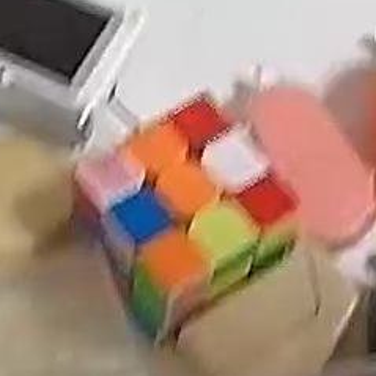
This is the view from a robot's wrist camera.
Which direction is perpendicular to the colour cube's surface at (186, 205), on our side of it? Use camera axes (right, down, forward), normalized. x=0.08, y=-0.47, z=-0.88
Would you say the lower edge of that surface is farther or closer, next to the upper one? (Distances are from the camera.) closer
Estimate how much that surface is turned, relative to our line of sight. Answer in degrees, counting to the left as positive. -5
